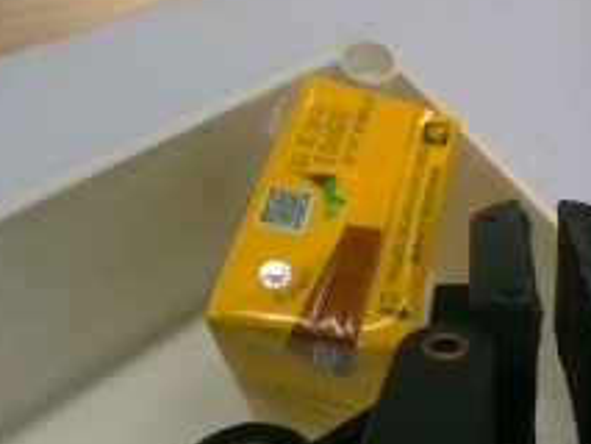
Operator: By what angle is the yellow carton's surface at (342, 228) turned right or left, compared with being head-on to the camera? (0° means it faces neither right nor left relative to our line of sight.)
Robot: 3 deg left
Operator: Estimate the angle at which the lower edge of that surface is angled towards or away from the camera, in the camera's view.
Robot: 29 deg towards
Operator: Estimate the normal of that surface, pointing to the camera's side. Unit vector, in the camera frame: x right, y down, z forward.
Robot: (-0.11, -0.50, -0.86)
